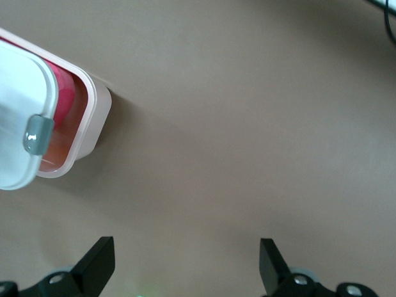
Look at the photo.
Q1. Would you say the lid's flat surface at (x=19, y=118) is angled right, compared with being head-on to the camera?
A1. No

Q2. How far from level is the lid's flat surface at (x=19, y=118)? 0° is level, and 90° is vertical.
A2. 1°

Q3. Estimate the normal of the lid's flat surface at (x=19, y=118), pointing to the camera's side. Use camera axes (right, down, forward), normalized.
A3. [-0.08, 0.13, -0.99]

